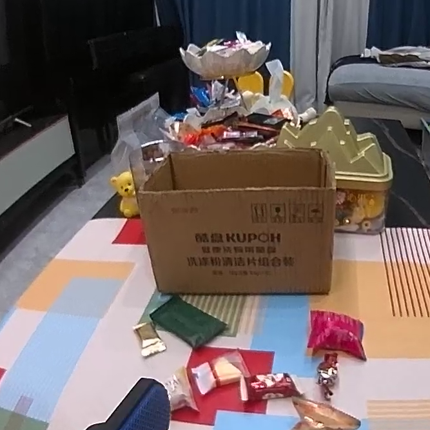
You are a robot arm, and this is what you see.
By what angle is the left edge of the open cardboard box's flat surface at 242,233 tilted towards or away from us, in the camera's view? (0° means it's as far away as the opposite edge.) Away from us by 8 deg.
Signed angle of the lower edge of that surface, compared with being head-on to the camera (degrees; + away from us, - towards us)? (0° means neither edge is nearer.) 32
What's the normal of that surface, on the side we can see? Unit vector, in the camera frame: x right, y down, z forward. x=-0.18, y=0.48, z=-0.86
